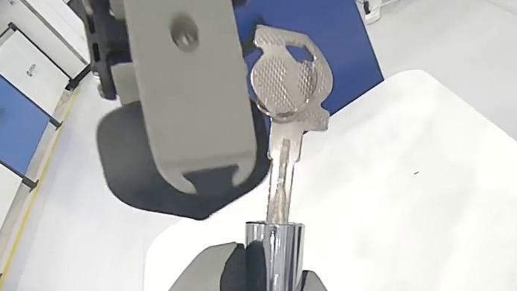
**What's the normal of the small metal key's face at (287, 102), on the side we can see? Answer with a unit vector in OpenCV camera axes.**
x=0.16, y=-0.27, z=-0.95

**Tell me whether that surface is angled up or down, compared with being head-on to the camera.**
Up.

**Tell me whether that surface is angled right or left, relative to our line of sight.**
Right.

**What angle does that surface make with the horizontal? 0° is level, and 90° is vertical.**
57 degrees.

